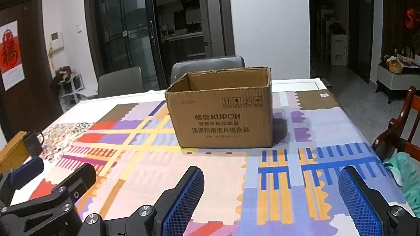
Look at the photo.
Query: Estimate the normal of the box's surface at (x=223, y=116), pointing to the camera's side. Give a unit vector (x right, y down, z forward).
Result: [-0.28, 0.51, -0.82]
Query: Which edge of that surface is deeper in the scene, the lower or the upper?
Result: The lower edge.
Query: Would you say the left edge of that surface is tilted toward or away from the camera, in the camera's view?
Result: Away from the camera.
